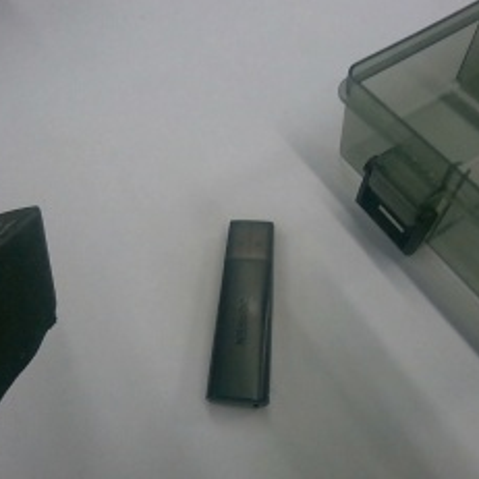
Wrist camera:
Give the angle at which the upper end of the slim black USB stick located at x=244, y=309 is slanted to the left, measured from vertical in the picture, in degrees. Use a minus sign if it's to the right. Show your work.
Ends: upper x=249, y=221; lower x=238, y=404
Result: -4
